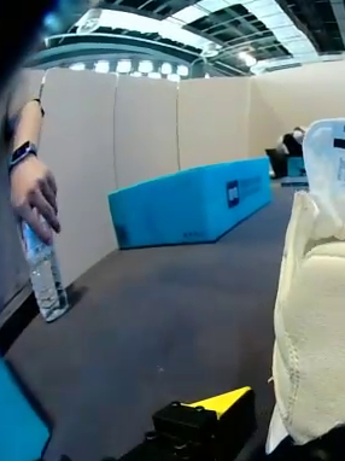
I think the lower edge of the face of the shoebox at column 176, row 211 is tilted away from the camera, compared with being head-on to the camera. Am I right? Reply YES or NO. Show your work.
Normal (right, down, forward): x=-0.58, y=0.36, z=-0.73
Result: YES
